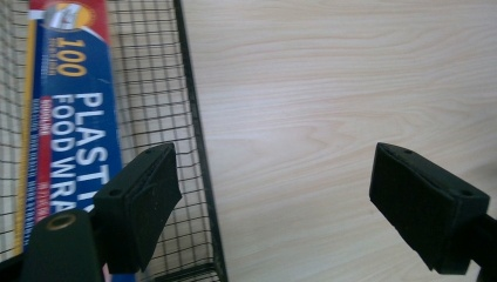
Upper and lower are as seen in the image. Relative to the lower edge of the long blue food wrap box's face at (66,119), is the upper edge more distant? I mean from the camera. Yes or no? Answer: yes
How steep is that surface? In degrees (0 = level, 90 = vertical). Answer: 15 degrees
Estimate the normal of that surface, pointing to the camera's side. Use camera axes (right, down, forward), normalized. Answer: [0.25, -0.43, -0.87]
